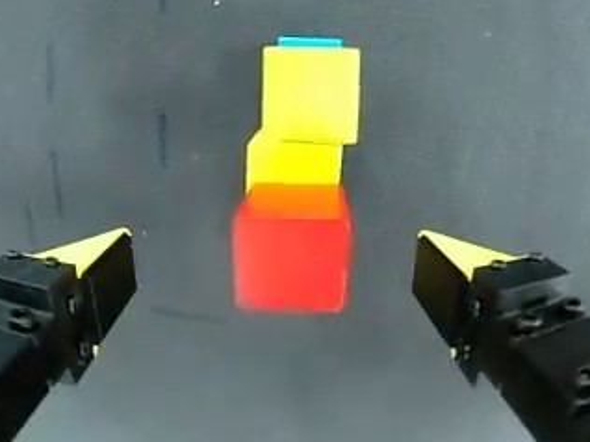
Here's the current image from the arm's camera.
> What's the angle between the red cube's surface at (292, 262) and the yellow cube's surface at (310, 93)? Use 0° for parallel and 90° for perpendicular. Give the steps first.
Normal (right, down, forward): [-0.05, 0.37, -0.93]
Other normal: [-0.05, 0.37, -0.93]
Result: 0 deg
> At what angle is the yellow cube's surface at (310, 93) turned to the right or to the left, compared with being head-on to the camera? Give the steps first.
Normal (right, down, forward): [-0.05, 0.37, -0.93]
Result: 0 deg
